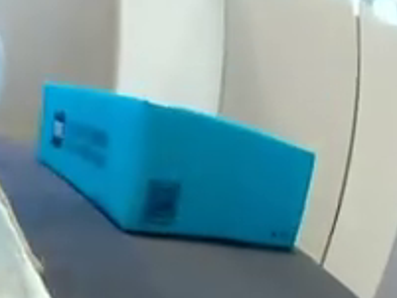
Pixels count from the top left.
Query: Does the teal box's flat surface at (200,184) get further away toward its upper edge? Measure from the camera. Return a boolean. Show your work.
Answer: Normal (right, down, forward): (0.59, 0.21, -0.78)
Result: False
